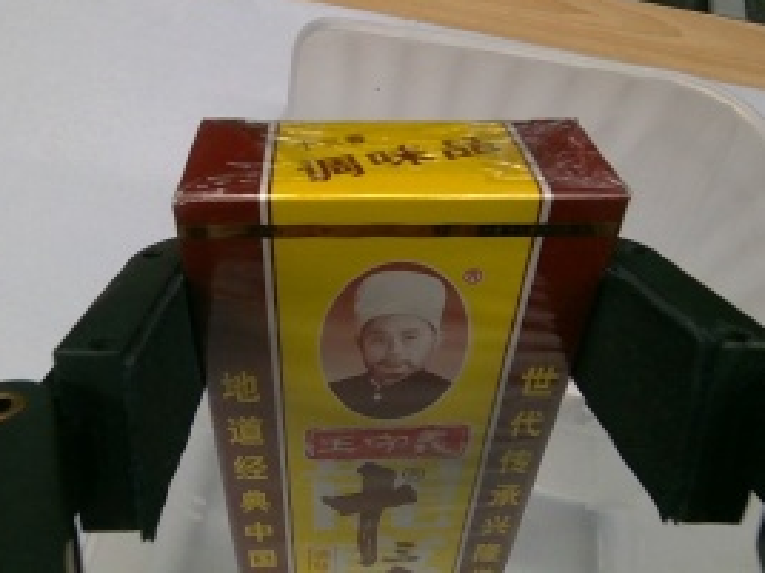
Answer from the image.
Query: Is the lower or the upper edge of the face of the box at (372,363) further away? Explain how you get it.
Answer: Normal (right, down, forward): [0.07, 0.56, -0.83]
Result: lower
